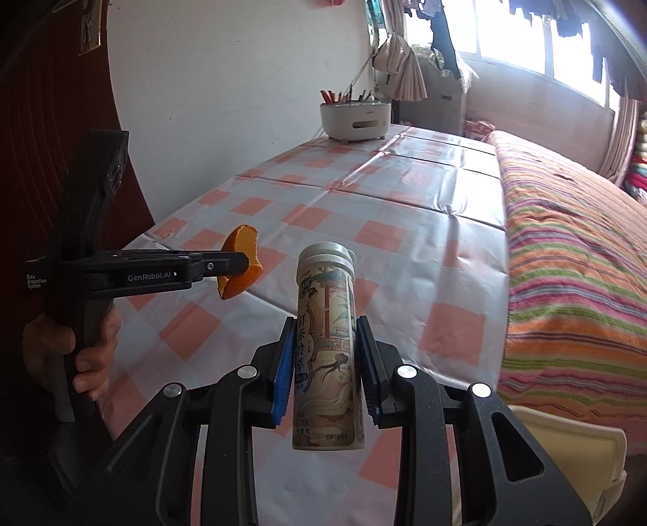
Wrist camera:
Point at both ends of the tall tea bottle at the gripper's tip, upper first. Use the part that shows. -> (x=326, y=241) and (x=326, y=451)
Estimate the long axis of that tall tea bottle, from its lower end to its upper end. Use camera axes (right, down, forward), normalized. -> x=0.01, y=-0.80, z=0.60
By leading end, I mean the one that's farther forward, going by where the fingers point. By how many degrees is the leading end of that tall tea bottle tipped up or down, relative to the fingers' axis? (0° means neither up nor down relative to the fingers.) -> 39° up.
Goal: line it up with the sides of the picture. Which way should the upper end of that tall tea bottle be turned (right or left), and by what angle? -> 0°.
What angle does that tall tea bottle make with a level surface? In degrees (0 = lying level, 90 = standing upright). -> 12°.
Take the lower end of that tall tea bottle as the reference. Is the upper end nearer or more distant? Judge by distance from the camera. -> More distant.
